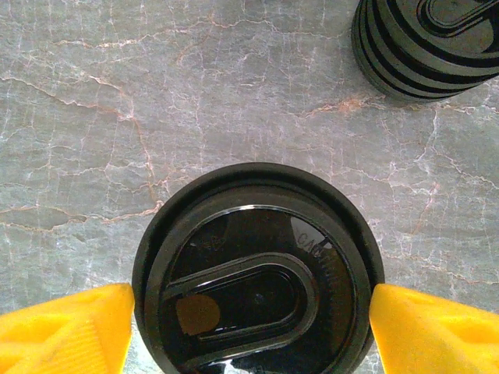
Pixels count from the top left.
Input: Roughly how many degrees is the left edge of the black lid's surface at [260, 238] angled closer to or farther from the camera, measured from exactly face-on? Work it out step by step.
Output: Normal (right, down, forward): [-0.04, 0.04, -1.00]
Result: 0°
